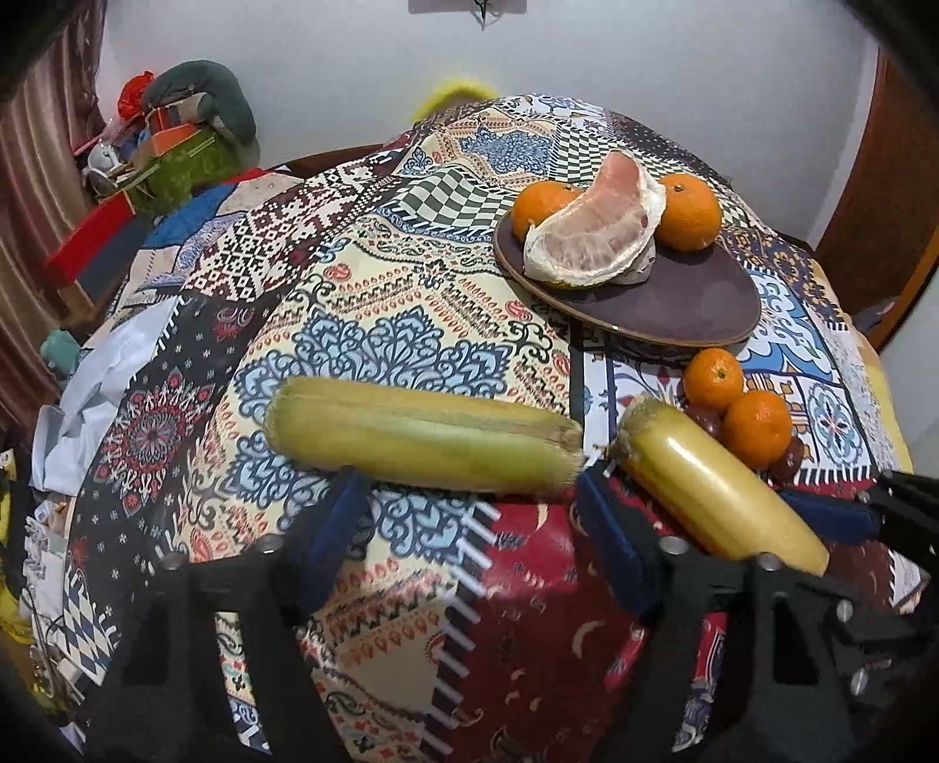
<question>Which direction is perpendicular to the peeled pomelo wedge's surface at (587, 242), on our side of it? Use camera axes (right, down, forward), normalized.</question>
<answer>[0.12, 0.13, -0.98]</answer>
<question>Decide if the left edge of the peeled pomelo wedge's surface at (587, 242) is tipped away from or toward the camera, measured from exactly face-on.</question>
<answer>toward the camera</answer>
